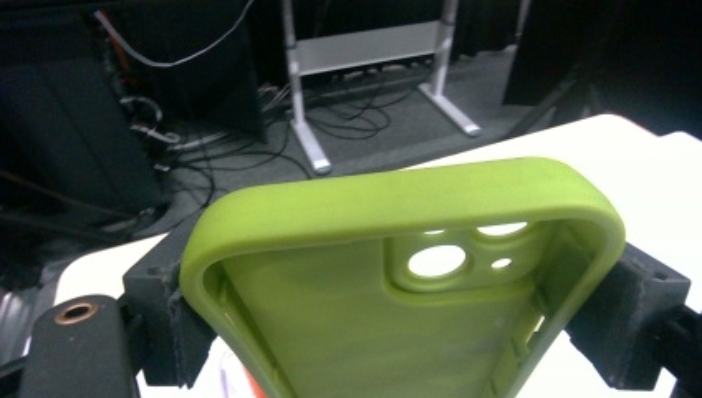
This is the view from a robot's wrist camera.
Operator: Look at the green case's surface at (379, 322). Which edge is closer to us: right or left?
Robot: the left edge
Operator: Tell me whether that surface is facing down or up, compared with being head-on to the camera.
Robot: down
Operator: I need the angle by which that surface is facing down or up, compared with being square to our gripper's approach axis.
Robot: 22° down
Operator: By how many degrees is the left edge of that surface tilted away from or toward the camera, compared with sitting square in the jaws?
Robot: 5° toward the camera
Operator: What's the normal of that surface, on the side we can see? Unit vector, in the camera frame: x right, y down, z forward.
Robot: x=0.08, y=0.63, z=-0.77
